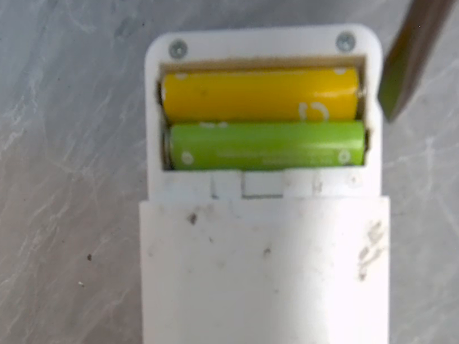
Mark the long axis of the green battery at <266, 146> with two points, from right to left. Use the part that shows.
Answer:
<365, 144> and <166, 148>
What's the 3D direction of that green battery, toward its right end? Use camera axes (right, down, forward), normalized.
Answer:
[0.99, -0.03, -0.16]
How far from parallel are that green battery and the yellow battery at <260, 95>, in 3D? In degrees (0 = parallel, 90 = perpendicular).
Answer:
2°
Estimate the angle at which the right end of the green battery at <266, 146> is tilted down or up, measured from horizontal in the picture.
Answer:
1° up
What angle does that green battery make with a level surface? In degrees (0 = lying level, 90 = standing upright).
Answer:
20°
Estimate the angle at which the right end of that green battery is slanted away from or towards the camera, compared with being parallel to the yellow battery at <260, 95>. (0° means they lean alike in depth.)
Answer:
1° away
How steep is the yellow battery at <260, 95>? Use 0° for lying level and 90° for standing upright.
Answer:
20°
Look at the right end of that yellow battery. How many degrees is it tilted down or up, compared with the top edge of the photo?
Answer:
0°
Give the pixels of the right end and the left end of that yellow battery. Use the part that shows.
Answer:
<359, 95> and <161, 96>
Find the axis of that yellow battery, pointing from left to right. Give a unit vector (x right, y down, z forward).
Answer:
[0.98, -0.01, -0.18]
